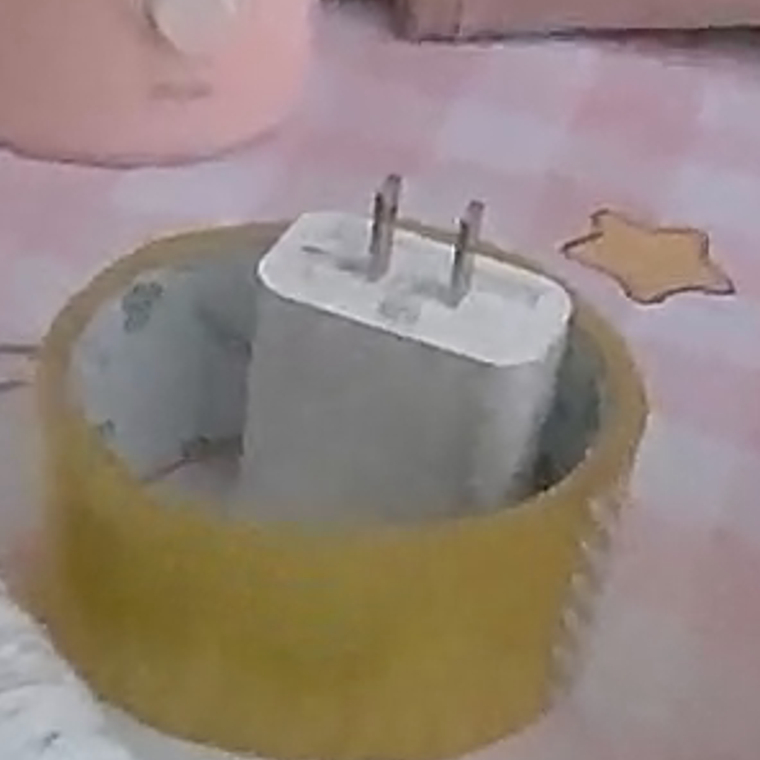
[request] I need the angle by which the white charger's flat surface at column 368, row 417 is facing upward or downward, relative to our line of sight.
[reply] down by 27 degrees
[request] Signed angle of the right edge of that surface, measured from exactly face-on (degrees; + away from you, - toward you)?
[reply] -23
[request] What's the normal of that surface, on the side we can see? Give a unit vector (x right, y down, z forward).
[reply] x=-0.35, y=0.41, z=-0.84
